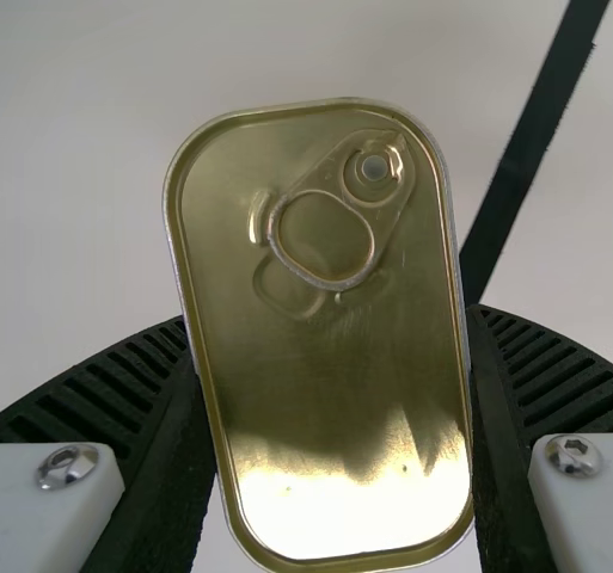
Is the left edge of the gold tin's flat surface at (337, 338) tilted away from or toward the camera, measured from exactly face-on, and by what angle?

away by 3°

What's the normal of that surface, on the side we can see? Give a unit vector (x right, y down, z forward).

x=-0.11, y=0.05, z=-0.99

